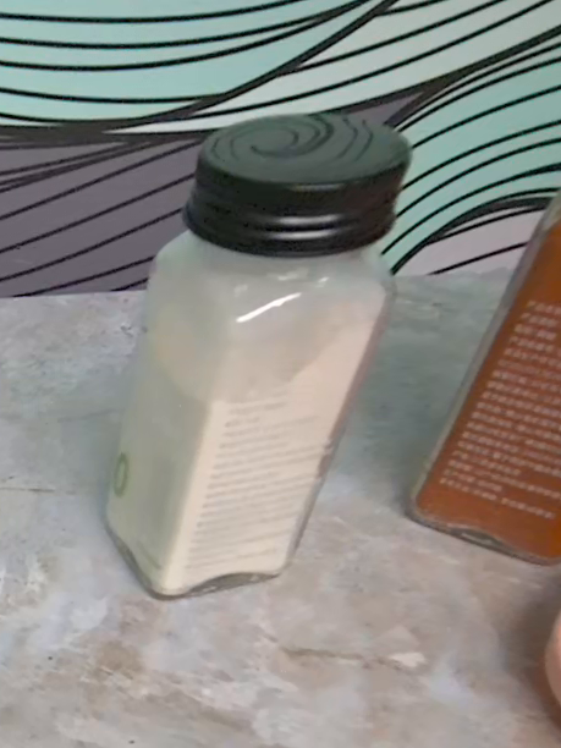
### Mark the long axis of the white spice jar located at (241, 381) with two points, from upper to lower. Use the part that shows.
(328, 113) and (170, 599)

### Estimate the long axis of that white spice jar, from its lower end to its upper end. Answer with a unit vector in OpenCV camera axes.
x=0.25, y=-0.89, z=-0.38

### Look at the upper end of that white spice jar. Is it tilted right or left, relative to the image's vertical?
right

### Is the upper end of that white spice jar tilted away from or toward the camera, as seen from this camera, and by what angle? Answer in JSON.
{"direction": "toward", "degrees": 24}

